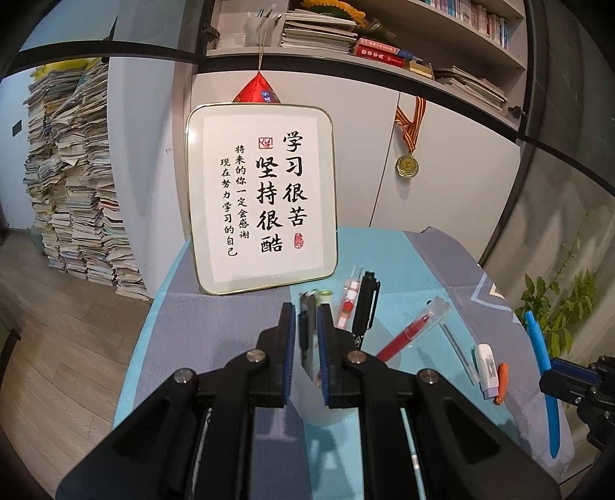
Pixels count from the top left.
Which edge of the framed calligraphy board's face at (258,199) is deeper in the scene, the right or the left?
the right edge

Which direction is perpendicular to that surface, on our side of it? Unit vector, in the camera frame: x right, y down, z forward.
x=0.37, y=0.17, z=-0.91

